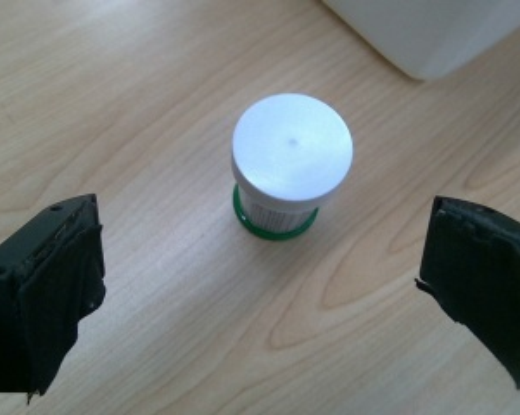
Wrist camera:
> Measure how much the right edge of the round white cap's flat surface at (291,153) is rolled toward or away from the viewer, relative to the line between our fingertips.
toward the viewer by 2°
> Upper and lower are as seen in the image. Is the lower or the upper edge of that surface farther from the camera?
the upper edge
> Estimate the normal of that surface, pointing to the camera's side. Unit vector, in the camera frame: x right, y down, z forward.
(0.06, -0.33, -0.94)
